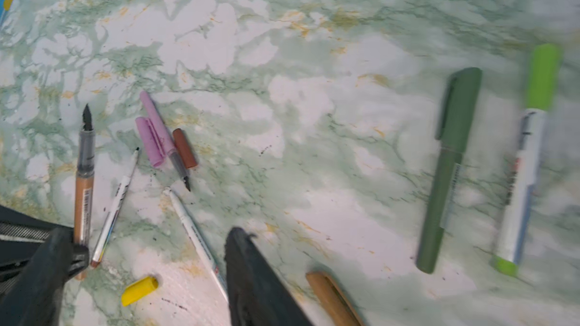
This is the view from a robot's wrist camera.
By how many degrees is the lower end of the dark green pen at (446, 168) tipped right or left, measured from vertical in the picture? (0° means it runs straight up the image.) 11 degrees left
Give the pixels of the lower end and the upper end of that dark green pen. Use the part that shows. (425, 272) and (467, 66)
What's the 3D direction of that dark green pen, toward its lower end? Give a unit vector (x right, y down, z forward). x=-0.30, y=0.95, z=-0.01
